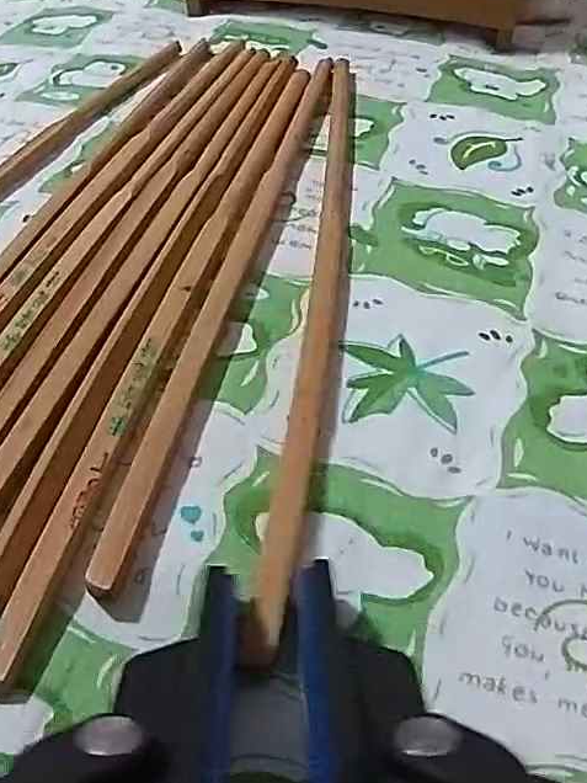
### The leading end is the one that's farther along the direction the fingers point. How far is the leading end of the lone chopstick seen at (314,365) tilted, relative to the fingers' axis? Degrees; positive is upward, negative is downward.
36

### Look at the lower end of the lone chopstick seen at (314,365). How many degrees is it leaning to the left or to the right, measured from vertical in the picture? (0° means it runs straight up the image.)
left by 8 degrees

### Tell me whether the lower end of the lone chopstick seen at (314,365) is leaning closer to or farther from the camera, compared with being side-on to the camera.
closer

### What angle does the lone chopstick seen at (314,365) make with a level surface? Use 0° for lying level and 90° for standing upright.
0 degrees

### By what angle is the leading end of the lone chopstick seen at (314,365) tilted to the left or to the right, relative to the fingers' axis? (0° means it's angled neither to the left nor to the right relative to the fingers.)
right by 10 degrees

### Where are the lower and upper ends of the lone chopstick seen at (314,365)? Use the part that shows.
(269,668) and (354,61)

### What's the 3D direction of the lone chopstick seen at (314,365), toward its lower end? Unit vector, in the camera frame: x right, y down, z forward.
[-0.12, 0.76, -0.63]

